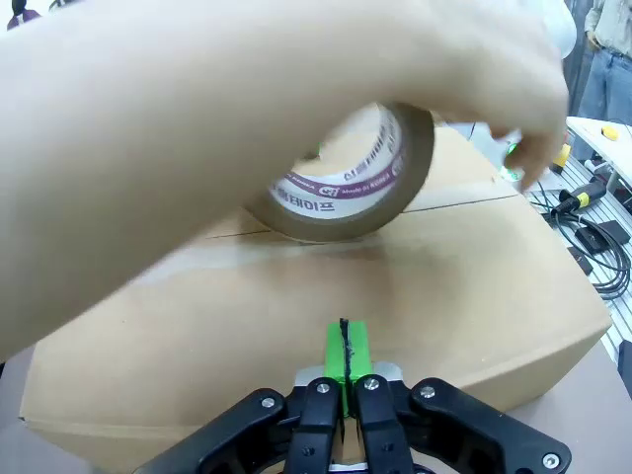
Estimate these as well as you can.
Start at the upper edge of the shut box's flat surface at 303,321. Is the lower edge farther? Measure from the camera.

no

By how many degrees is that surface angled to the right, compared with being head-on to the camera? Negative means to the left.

-3

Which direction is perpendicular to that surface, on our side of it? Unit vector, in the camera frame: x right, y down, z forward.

[-0.02, -0.71, -0.70]

